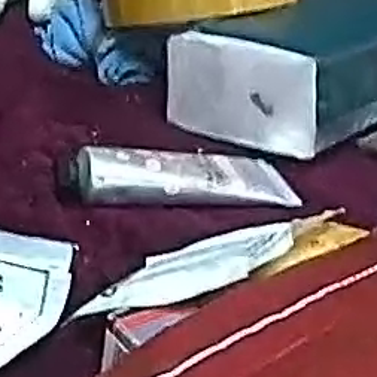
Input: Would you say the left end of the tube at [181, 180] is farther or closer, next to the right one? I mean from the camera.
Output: closer
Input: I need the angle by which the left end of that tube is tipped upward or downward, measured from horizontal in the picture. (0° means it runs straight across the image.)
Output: up by 3°
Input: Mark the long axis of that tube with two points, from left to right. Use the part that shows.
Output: [58, 174] and [304, 188]
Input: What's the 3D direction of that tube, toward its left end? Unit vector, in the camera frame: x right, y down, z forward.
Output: [-0.90, -0.05, -0.44]
